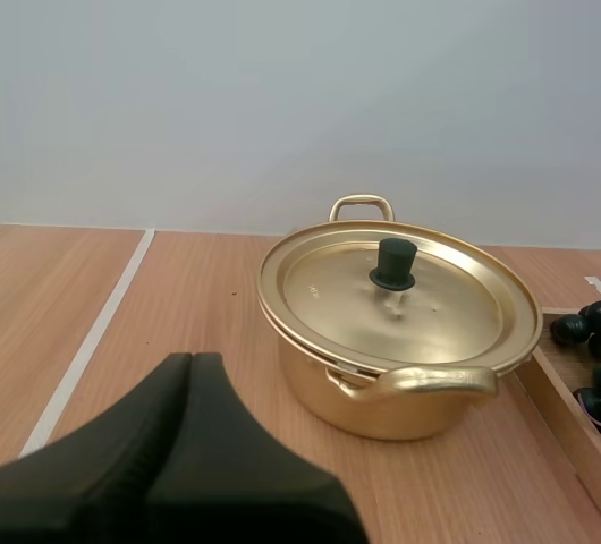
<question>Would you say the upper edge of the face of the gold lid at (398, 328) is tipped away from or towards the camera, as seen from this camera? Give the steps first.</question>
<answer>Normal (right, down, forward): (0.08, -0.86, -0.51)
Result: away</answer>
